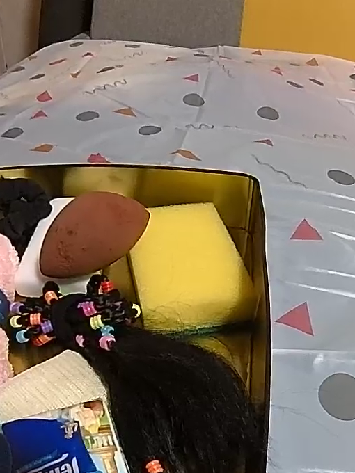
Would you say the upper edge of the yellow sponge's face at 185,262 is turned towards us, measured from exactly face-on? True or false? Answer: false
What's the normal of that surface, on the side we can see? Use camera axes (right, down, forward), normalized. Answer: x=0.03, y=-0.77, z=-0.64
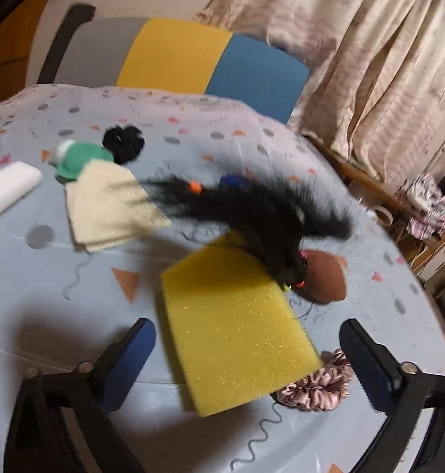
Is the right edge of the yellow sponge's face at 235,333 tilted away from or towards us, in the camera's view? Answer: towards
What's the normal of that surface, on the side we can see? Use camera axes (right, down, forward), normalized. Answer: x=-0.41, y=-0.50, z=-0.76
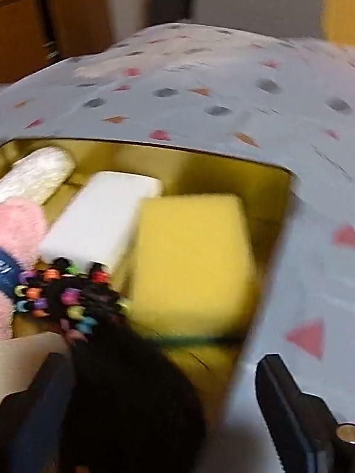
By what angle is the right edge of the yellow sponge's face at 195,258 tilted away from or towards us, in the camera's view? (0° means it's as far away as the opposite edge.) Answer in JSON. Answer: {"direction": "towards", "degrees": 2}
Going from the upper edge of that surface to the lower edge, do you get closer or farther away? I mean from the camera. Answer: closer
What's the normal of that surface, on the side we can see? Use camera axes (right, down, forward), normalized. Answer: x=-0.07, y=-0.71, z=-0.70
